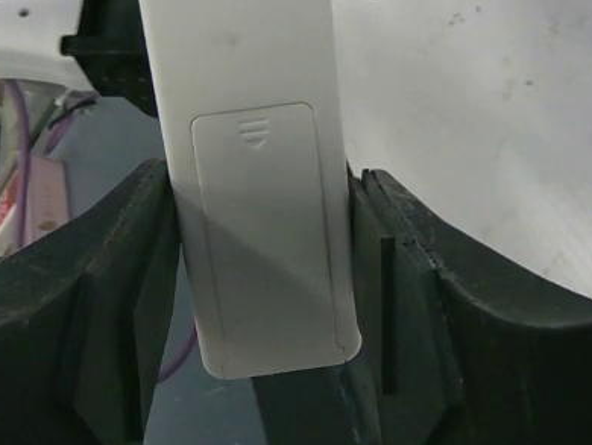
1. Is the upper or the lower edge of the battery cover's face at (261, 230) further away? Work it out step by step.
Normal (right, down, forward): x=0.10, y=0.48, z=-0.87
Result: Lower.
